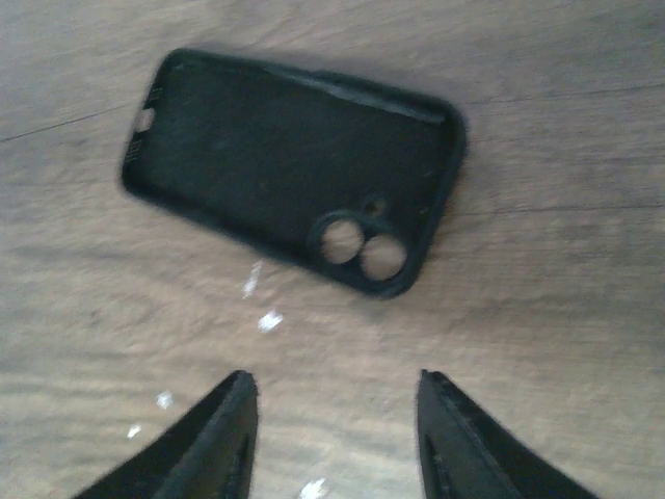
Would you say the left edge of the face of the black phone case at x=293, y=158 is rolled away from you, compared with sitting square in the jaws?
Yes

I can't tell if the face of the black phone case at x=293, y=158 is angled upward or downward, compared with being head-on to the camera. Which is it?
Up

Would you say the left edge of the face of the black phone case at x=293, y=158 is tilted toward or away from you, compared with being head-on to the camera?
Away

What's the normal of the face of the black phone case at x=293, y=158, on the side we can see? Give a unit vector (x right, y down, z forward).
x=-0.36, y=-0.10, z=-0.93

